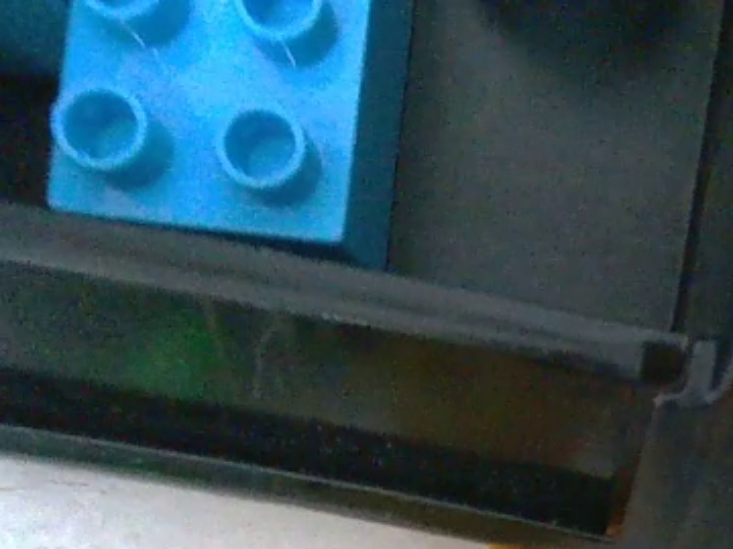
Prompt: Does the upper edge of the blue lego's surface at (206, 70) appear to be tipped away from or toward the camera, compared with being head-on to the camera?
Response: Away.

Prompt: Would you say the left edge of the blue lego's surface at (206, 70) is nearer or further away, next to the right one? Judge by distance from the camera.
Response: Further away.

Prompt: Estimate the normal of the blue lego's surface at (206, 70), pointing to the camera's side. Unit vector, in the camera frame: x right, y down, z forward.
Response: (-0.22, -0.25, -0.94)

